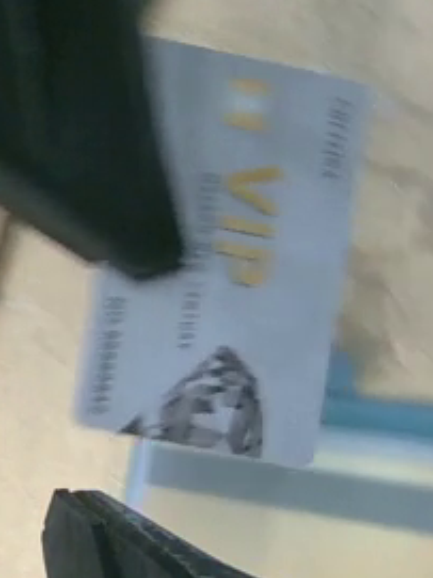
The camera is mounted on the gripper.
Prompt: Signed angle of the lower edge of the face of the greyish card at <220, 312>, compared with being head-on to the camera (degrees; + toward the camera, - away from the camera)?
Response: -4

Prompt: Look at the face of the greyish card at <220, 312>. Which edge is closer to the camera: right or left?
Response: left

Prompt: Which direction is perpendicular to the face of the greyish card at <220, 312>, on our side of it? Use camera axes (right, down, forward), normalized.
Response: x=0.41, y=0.04, z=-0.91

